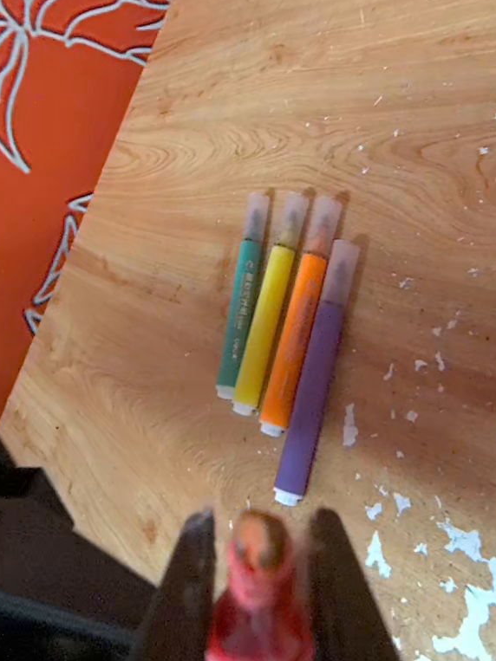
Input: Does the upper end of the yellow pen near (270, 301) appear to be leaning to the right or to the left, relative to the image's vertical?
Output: to the right
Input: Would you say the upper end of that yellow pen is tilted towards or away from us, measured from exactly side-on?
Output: away from us
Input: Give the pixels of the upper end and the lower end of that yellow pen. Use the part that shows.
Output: (297, 193) and (241, 415)
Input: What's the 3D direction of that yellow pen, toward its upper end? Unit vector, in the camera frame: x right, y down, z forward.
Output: (0.27, -0.95, 0.13)
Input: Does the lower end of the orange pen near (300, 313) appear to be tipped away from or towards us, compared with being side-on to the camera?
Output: towards us
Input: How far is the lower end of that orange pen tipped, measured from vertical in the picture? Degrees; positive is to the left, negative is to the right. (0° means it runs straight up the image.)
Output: 14
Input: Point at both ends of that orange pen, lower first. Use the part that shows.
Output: (271, 435) and (328, 198)
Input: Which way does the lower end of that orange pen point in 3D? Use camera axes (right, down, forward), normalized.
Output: (-0.27, 0.96, -0.11)
